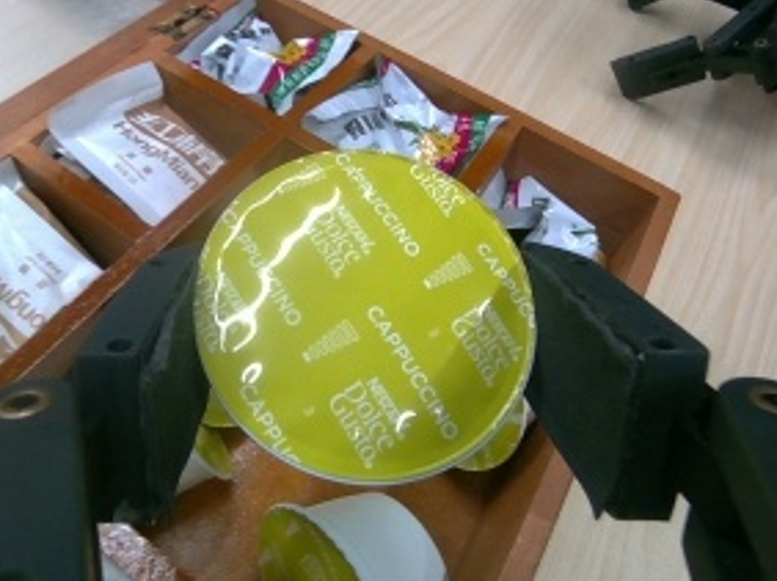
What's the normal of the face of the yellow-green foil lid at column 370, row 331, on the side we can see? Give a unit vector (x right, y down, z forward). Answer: (0.11, -0.20, -0.97)
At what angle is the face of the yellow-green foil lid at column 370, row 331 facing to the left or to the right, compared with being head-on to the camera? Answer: Right by 5 degrees
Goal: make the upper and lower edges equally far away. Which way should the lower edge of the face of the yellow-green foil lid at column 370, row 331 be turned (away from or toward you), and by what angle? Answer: Turn it away from me by 7 degrees
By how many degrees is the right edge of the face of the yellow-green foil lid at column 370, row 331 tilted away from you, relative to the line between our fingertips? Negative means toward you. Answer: -1
